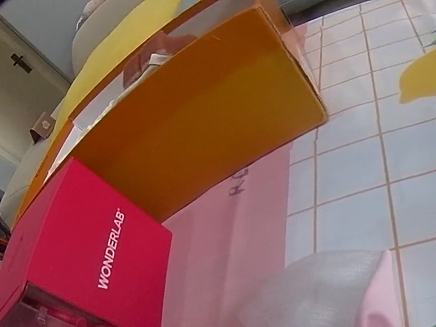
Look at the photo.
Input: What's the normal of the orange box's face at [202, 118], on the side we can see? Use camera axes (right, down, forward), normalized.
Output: x=0.02, y=0.59, z=-0.81
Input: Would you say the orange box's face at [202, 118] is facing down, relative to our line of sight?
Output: yes
